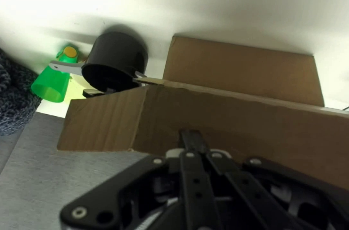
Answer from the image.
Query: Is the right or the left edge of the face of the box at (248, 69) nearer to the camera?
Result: The left edge
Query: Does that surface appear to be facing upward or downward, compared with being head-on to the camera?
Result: Upward
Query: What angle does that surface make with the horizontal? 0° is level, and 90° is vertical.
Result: 77 degrees
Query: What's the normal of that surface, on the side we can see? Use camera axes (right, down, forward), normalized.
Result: (0.13, -0.67, -0.73)
